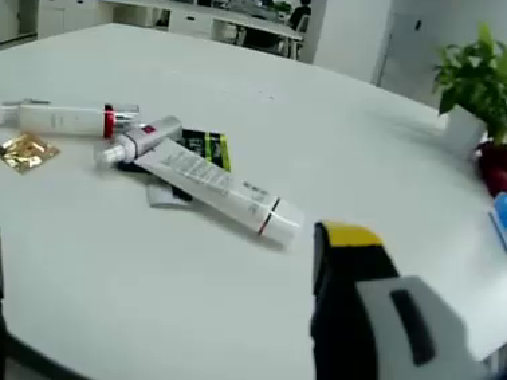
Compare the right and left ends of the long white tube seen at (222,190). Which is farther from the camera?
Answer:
left
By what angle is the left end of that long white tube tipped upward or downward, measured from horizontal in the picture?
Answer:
31 deg up
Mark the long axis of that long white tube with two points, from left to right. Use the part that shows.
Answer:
(144,142) and (300,234)
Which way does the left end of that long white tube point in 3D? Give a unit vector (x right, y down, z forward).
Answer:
(-0.86, -0.49, 0.17)
